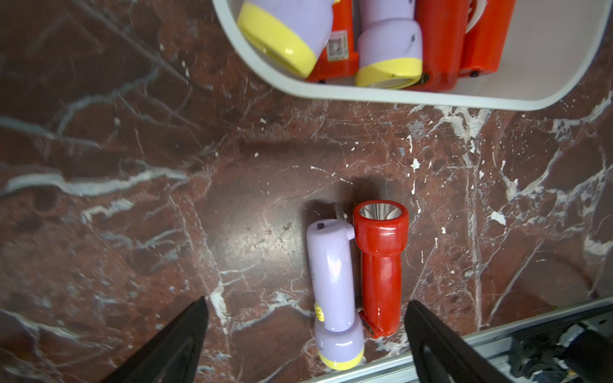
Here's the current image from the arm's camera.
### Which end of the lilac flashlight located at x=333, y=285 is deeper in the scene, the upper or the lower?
the lower end

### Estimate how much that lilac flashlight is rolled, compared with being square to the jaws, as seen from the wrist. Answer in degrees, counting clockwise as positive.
-7

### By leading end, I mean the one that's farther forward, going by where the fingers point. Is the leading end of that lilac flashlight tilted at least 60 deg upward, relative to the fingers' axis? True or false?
true

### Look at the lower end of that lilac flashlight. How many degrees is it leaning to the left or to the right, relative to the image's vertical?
to the right by 6 deg

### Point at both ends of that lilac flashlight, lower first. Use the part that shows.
x=341, y=370 and x=327, y=219

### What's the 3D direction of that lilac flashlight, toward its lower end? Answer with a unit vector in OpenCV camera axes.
[0.12, 0.97, 0.19]

